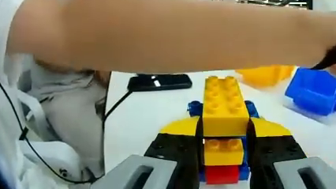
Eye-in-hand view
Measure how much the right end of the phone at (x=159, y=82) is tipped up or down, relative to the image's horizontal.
Up by 2 degrees.
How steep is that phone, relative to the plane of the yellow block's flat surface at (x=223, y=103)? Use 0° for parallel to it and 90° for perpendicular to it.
4 degrees.
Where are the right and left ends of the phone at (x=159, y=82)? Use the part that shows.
(x=191, y=80) and (x=127, y=82)
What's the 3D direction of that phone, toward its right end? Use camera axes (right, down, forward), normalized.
(1.00, -0.07, 0.03)
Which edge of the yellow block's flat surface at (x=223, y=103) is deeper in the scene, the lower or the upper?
Upper.
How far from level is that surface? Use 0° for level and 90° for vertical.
7 degrees.
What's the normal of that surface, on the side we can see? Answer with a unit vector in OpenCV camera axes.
(-0.12, -0.83, -0.54)
